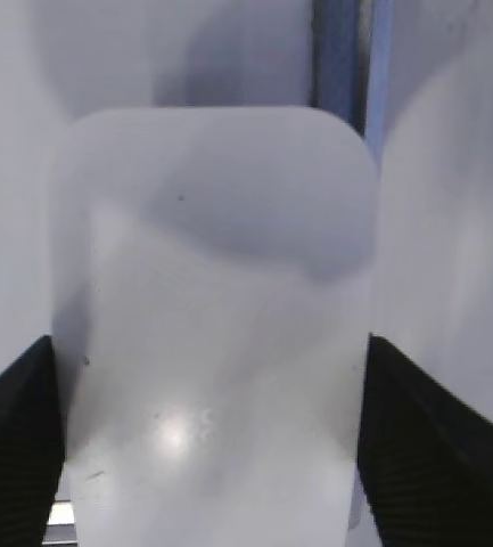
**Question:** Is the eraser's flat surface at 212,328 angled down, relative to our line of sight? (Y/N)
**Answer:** Y

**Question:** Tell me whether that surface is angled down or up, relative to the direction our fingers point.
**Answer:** Up.

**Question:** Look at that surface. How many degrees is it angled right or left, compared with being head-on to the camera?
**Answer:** 0°.

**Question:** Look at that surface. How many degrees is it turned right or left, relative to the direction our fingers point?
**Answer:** 1° left.

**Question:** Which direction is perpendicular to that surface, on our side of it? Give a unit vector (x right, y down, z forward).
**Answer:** x=0.06, y=0.30, z=-0.95

